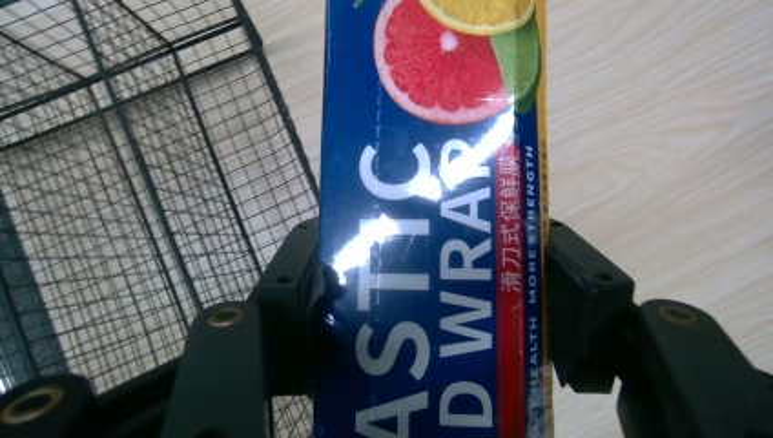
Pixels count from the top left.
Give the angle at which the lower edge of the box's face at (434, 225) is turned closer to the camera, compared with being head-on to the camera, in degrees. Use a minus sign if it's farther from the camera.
6
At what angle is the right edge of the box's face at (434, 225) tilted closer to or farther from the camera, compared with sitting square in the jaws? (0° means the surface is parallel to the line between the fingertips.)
5 degrees closer
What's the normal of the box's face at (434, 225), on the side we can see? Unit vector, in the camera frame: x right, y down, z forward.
[-0.09, -0.12, -0.99]
